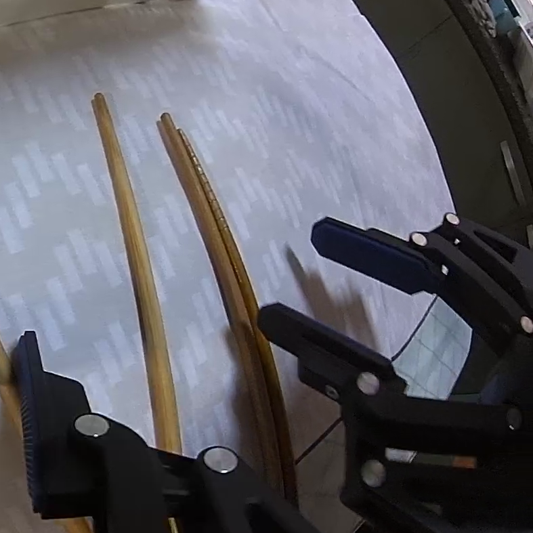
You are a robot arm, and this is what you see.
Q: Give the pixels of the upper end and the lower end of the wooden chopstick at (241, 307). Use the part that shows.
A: (162, 114) and (285, 508)
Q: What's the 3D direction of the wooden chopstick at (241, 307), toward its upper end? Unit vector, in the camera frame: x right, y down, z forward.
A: (-0.35, -0.93, -0.13)
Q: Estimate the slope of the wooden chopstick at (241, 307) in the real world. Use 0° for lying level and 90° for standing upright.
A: 1°
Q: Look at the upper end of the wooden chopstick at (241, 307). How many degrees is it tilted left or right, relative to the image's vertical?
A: Left by 17°
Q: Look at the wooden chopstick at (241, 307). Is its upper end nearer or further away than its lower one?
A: Nearer
